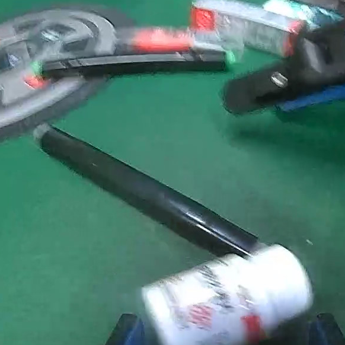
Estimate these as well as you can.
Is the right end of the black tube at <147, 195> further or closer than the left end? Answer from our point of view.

closer

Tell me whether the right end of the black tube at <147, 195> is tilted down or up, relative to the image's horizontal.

down

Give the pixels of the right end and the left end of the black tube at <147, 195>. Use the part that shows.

<257, 258> and <38, 132>

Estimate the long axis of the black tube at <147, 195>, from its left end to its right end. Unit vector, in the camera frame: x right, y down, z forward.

[0.81, 0.43, -0.41]

